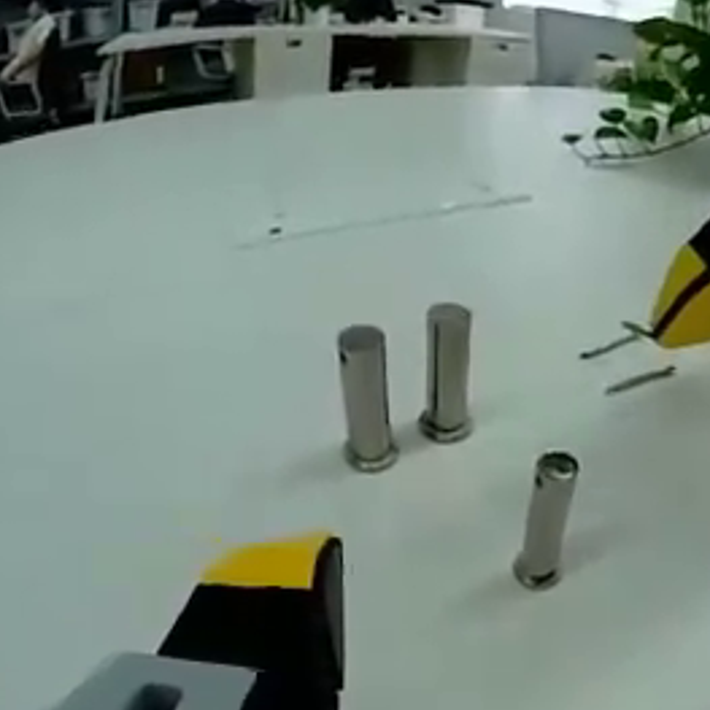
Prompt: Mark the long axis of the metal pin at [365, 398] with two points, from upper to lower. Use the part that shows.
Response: [359, 325] and [374, 471]

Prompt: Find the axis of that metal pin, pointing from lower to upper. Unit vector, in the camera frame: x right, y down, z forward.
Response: (-0.07, -0.82, -0.57)

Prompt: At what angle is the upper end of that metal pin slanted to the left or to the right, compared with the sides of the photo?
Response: Left by 6 degrees.

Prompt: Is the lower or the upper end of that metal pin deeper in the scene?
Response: Lower.

